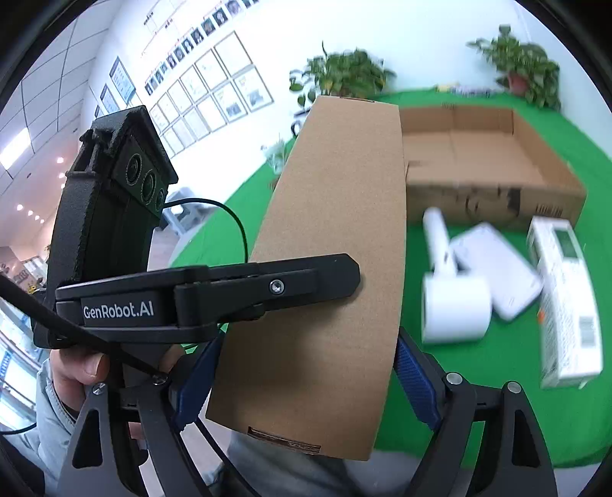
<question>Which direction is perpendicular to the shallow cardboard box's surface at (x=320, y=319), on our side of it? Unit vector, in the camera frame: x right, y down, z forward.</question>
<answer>[-0.11, -0.42, -0.90]</answer>
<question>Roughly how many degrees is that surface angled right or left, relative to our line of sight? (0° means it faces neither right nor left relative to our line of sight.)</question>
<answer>Left by 3°</answer>
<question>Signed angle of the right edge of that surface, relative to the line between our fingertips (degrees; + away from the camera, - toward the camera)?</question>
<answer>-6</answer>
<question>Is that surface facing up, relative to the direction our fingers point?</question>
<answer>Yes</answer>
